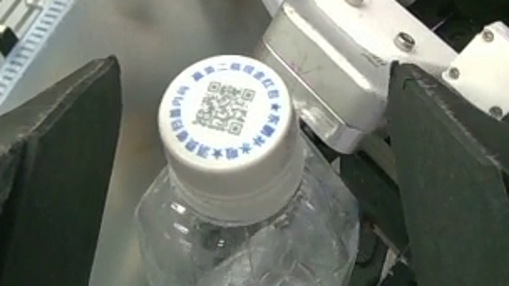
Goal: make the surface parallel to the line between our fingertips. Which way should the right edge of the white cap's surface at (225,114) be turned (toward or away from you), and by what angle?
turn it 5° away from me
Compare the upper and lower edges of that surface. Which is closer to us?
the lower edge
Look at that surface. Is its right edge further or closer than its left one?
closer
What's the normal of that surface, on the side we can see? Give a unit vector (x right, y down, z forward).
[-0.10, -0.42, -0.90]
